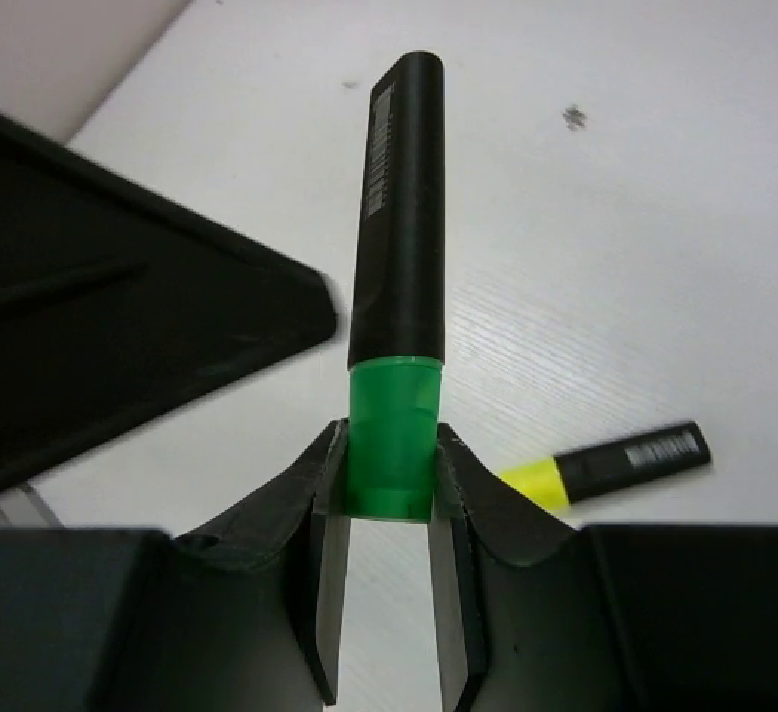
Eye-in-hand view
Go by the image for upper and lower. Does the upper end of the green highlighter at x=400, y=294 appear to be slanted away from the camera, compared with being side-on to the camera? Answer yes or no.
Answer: yes
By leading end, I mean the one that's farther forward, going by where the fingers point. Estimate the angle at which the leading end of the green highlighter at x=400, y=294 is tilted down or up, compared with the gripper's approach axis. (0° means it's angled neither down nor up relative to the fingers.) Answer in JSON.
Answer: {"direction": "up", "degrees": 26}
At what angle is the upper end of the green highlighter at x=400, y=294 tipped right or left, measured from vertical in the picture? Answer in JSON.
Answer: {"direction": "right", "degrees": 4}
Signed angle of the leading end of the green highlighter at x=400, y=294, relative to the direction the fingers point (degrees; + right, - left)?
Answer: 4
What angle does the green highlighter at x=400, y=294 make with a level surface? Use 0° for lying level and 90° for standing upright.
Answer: 8°
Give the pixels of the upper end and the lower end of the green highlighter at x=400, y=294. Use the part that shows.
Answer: x=416, y=52 and x=385, y=519
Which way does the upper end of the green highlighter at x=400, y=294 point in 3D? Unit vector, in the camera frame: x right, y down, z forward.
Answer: x=0.07, y=-0.96, z=0.26
